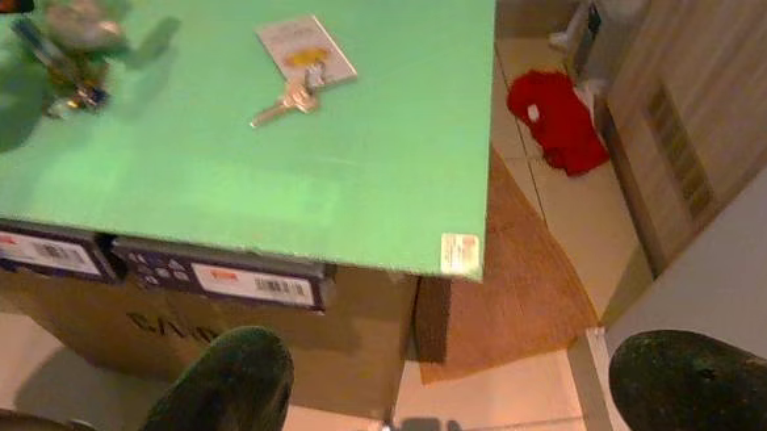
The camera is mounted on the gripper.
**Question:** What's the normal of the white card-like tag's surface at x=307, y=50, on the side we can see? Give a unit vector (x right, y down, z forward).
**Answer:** (0.02, -0.62, -0.79)

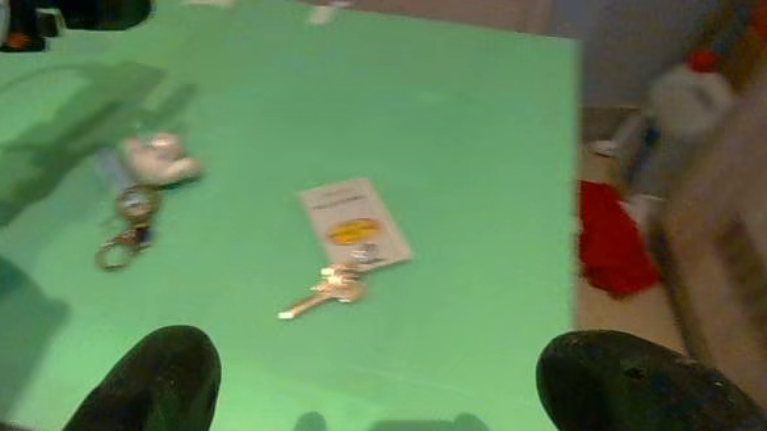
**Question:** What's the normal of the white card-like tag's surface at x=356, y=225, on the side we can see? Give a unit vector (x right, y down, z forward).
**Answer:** (0.06, -0.69, -0.72)

